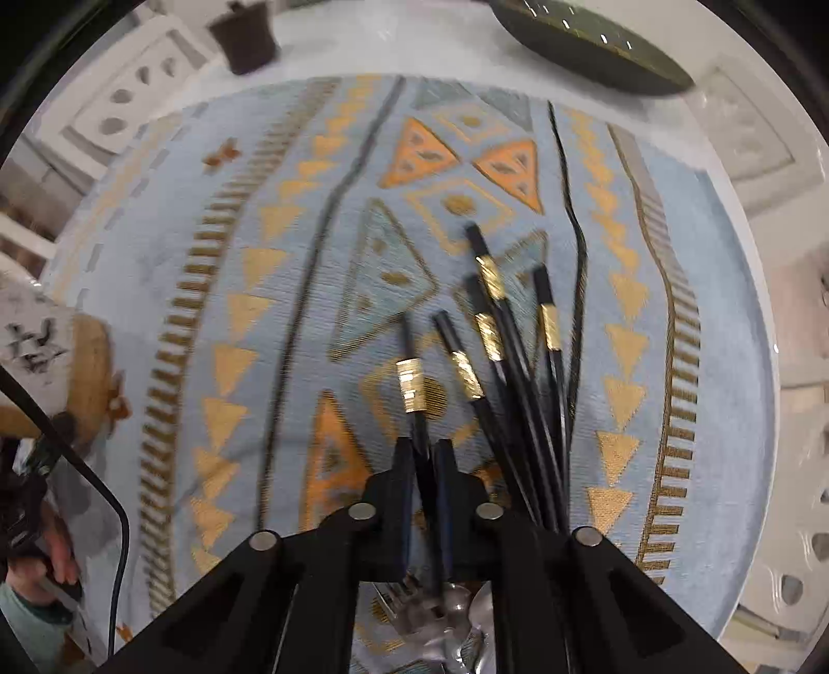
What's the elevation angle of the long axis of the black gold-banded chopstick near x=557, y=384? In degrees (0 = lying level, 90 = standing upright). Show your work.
Ends: lower x=562, y=505; upper x=538, y=265
Axis, upper to lower (right, down, forward): [0.04, 0.96, -0.29]
Up: [-0.01, -0.32, -0.95]
Result: 2°.
